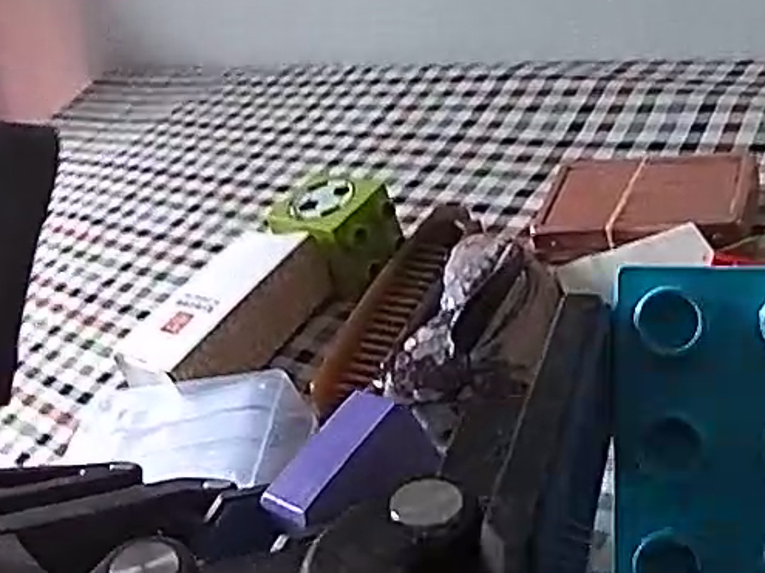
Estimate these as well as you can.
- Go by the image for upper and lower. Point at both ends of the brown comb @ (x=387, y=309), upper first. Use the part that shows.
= (x=460, y=205) and (x=315, y=412)
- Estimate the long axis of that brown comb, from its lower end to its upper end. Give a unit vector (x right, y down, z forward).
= x=0.48, y=-0.65, z=0.59
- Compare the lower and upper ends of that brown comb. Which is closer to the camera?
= The lower end
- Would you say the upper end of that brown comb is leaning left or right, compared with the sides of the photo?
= Right
